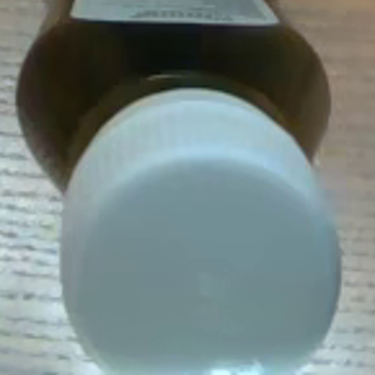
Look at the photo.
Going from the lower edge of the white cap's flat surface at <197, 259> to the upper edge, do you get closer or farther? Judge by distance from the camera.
Closer.
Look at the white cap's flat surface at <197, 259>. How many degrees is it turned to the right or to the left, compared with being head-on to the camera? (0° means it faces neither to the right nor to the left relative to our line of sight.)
6 degrees right.
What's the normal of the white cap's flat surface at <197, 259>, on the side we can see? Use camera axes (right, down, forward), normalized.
[0.09, 0.38, -0.92]
